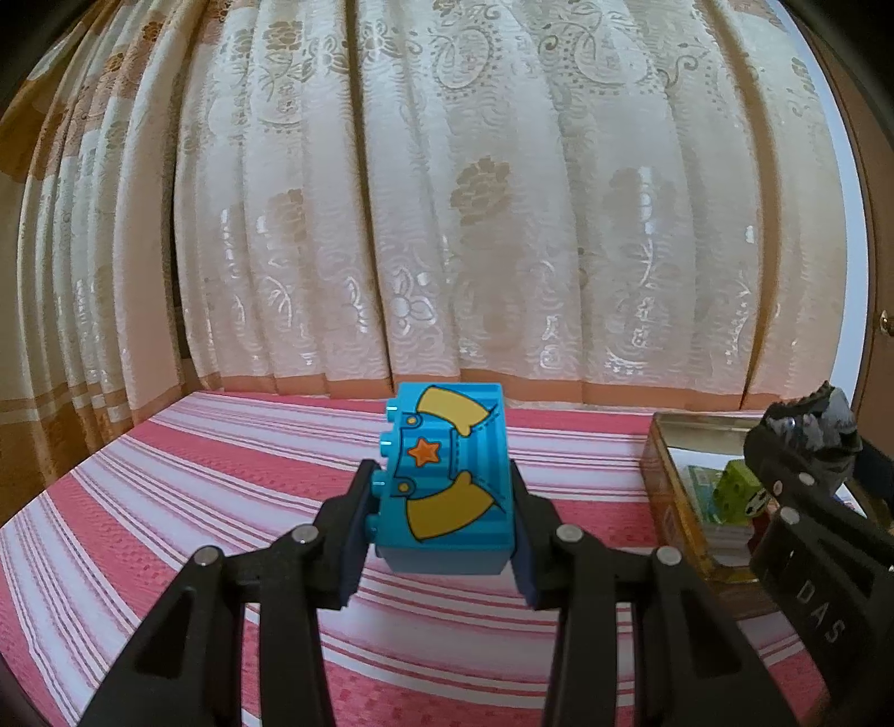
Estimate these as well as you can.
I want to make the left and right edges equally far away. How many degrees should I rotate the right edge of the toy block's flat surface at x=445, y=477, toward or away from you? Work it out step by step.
Normal (right, down, forward): x=0.00, y=-0.75, z=-0.66
Result: 0°.
